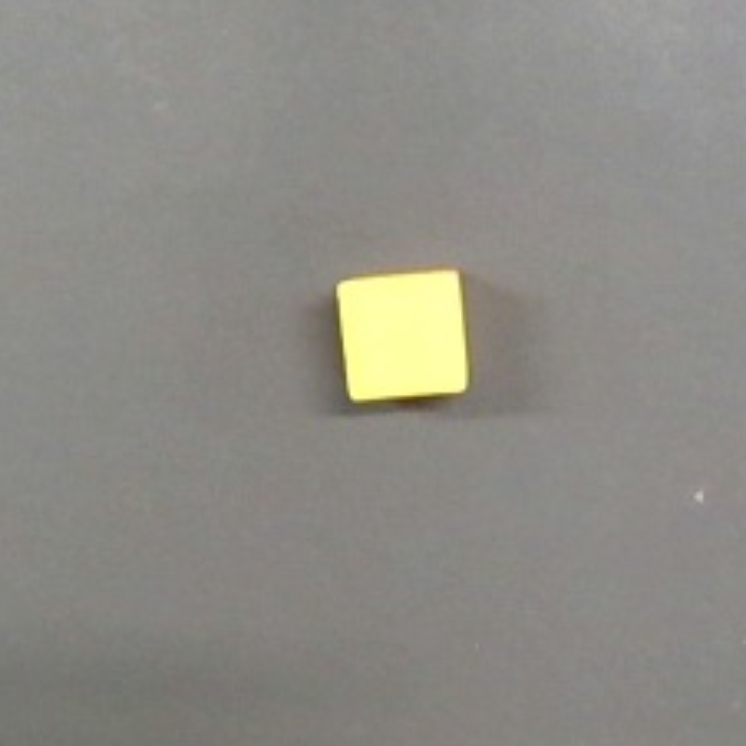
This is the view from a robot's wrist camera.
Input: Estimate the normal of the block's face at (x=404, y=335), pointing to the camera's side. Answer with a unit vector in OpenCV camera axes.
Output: x=-0.05, y=0.10, z=-0.99
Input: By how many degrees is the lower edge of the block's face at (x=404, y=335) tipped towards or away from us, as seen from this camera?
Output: 4° away from us.
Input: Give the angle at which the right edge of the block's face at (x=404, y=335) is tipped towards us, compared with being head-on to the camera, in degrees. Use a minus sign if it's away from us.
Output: 2
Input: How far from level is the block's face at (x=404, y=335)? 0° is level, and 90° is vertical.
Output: 2°.
